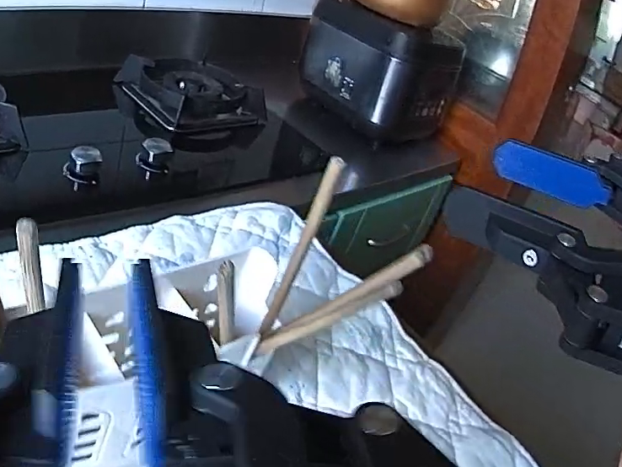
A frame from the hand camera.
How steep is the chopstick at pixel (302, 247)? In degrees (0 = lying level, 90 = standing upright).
86°
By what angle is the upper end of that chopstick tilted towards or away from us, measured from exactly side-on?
40° towards us
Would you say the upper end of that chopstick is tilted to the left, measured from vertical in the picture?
no
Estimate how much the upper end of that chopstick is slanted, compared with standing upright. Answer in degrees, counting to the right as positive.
1
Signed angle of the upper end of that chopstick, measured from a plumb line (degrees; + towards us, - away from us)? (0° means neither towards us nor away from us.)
4
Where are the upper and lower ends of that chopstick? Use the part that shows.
(339, 157) and (260, 335)
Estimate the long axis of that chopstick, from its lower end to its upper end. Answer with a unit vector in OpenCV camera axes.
(0.32, -0.73, -0.60)
